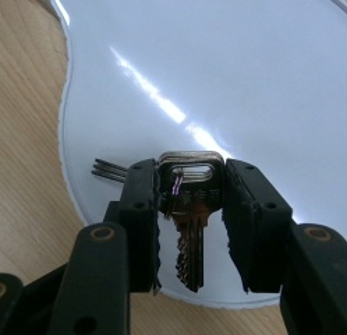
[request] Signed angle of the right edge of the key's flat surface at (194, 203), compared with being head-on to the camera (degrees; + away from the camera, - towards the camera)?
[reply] 9
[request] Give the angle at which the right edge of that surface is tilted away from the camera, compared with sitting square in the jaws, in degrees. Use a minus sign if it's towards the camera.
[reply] 3
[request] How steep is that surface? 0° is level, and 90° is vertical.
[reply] 4°
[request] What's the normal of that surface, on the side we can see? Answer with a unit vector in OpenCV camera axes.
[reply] x=0.09, y=-0.04, z=-1.00
